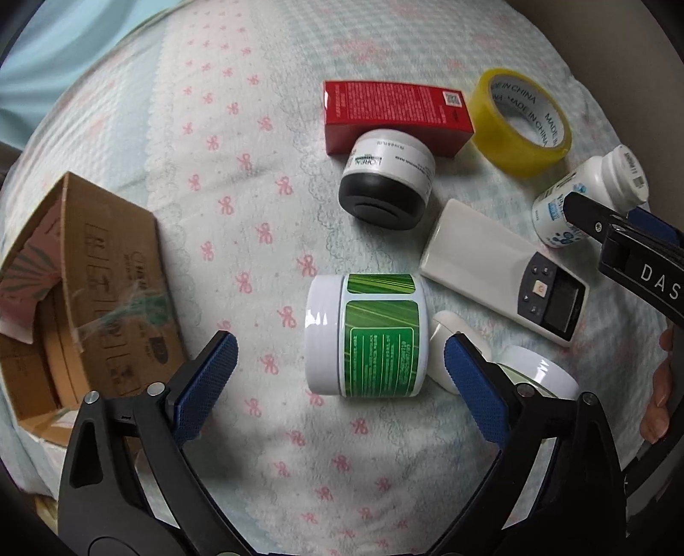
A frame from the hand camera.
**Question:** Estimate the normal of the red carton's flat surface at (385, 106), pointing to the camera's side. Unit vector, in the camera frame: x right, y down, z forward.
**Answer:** [-0.04, 0.02, -1.00]

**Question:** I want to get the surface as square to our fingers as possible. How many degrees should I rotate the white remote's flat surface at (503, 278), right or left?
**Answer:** turn it right by 7°

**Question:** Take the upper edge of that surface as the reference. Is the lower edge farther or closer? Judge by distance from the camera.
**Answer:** closer

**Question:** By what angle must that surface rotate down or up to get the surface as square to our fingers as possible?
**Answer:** turn it down by 25°

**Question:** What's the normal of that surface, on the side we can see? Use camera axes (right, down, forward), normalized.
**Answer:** [-0.10, -0.12, -0.99]

